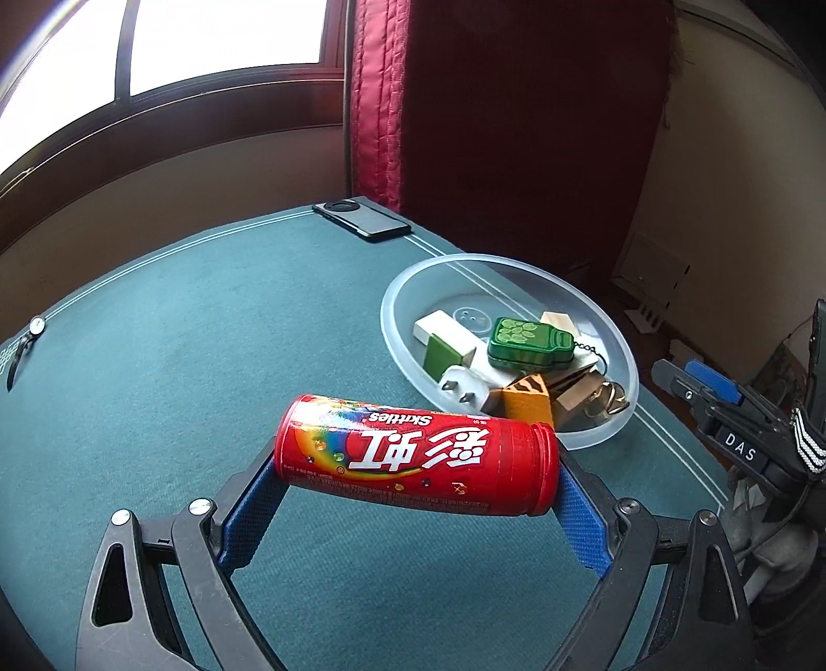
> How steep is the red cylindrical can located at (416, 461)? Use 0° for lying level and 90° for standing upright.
5 degrees
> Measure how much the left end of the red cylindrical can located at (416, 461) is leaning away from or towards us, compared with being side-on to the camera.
away from us by 2 degrees
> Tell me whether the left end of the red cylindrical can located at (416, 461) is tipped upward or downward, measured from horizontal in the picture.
upward
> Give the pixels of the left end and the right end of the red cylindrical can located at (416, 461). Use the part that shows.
(277, 432) and (558, 474)
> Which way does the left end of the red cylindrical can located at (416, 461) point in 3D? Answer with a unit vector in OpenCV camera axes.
(-0.99, -0.13, 0.09)
